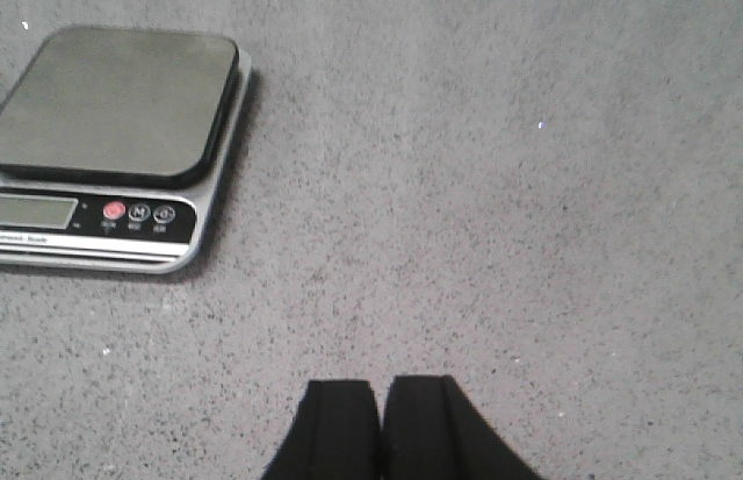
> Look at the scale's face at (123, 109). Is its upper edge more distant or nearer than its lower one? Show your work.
Normal (right, down, forward): [0.04, -0.60, -0.80]
Result: More distant.
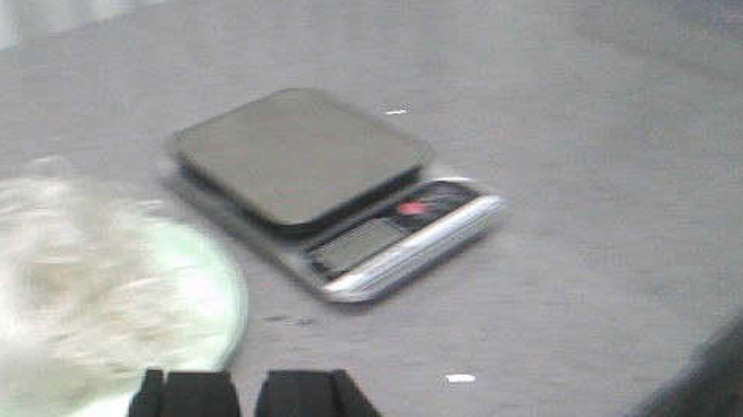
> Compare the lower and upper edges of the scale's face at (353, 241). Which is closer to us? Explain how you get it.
Normal (right, down, forward): [0.14, -0.76, -0.64]
Result: Lower.
